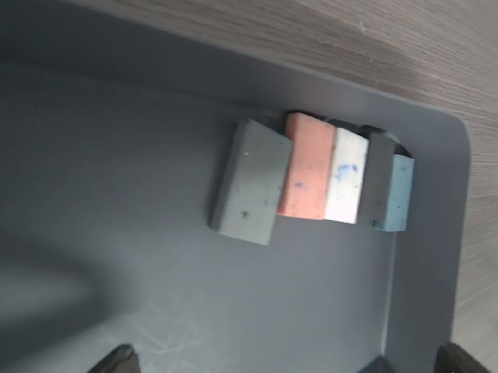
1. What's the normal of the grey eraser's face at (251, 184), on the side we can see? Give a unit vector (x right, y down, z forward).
[0.47, 0.13, -0.87]
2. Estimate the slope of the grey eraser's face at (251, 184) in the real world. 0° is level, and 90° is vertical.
4°
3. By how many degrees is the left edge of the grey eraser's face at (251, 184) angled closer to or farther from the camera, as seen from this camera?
29° closer to the camera
